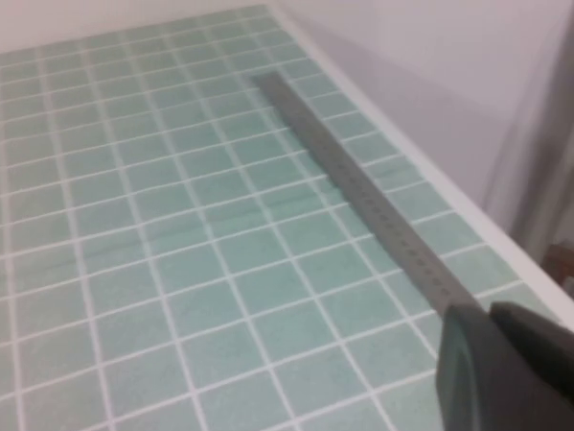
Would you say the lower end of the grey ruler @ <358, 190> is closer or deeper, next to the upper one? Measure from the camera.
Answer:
Closer
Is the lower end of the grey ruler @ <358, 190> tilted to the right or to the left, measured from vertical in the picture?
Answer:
Right
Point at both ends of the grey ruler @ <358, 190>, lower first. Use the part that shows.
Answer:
<460, 313> and <259, 69>
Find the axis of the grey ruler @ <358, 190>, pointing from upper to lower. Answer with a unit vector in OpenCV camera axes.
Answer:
[0.39, 0.60, -0.69]
